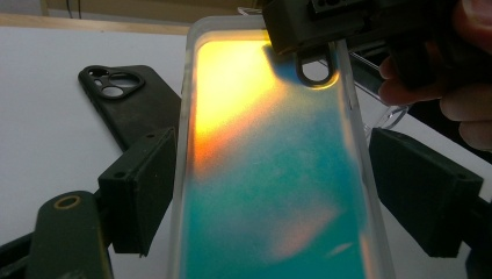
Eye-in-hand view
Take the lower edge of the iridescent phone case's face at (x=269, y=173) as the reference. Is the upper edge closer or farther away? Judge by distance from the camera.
Farther away
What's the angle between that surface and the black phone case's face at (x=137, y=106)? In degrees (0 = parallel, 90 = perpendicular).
36°
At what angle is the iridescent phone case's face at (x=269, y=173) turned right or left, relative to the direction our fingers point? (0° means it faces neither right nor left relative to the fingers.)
Left by 5°
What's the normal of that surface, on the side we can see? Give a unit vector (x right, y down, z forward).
x=-0.06, y=-0.34, z=-0.94
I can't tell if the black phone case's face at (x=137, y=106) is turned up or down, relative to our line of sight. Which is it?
Up
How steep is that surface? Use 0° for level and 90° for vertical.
1°
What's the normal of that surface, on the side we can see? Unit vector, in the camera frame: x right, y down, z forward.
x=0.28, y=-0.74, z=-0.61
